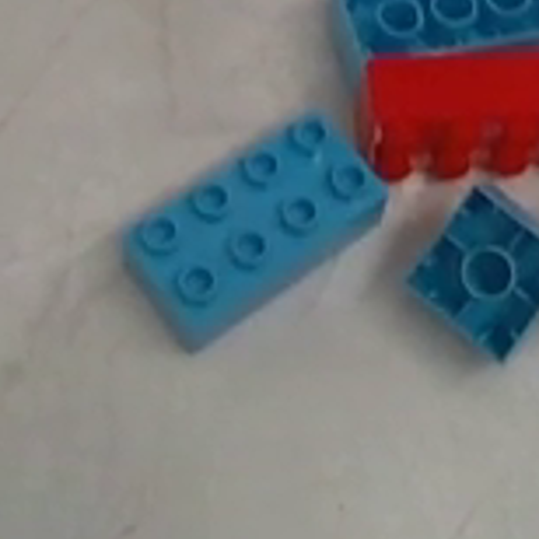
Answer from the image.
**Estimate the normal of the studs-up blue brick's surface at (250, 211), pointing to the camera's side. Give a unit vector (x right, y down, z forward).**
(0.04, -0.40, -0.92)

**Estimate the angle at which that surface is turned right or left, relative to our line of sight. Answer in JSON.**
{"direction": "right", "degrees": 2}

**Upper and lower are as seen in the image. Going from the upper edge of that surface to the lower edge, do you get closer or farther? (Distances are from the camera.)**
Closer.

